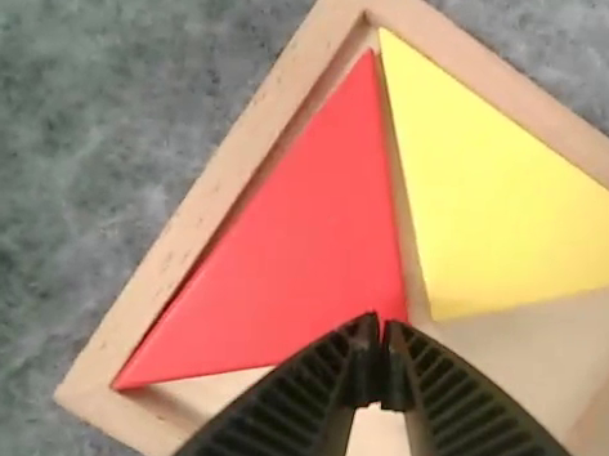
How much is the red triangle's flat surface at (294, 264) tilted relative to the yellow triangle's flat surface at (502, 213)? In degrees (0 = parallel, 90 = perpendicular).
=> 1°
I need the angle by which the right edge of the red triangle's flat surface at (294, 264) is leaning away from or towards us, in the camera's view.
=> towards us by 7°
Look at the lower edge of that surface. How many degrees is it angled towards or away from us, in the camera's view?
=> away from us by 5°
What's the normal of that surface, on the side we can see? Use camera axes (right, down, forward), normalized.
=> (-0.11, 0.03, -0.99)
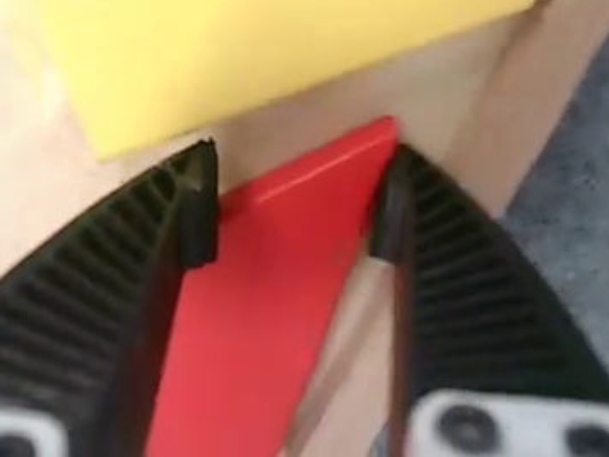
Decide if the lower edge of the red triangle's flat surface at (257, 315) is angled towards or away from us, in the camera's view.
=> away from us
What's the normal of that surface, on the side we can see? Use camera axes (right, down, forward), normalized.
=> (0.02, 0.53, -0.85)
